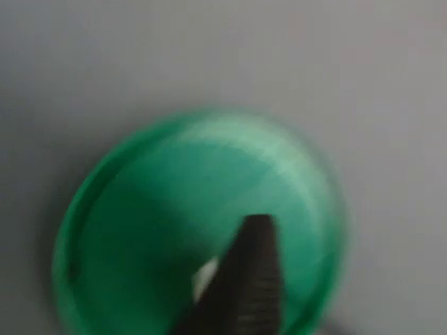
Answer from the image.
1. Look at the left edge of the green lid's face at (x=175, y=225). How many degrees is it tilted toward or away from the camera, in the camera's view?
Toward by 2°
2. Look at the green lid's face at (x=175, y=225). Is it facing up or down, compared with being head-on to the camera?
Down
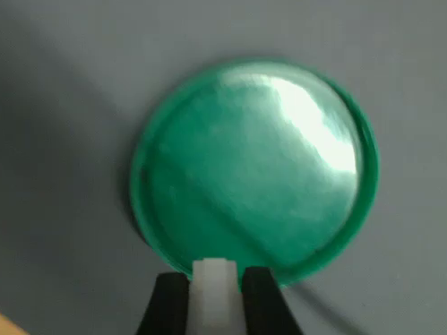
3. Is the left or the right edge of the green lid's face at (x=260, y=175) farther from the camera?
Right
